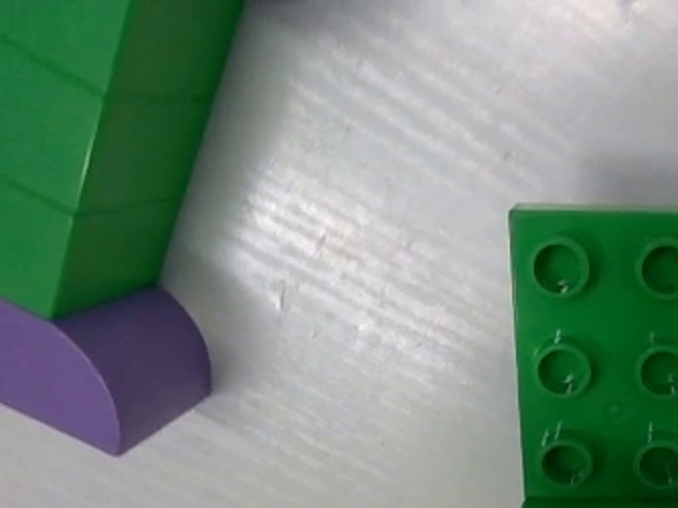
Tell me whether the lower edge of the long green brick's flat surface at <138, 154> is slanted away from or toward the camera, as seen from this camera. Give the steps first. Normal (right, down, forward): (0.85, 0.45, -0.26)
Result: Away from the camera.
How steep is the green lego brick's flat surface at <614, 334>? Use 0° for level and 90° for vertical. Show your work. Normal (right, down, forward): (-0.31, 0.16, -0.94)
Up: (-0.35, 0.18, -0.92)
Result: 3°.
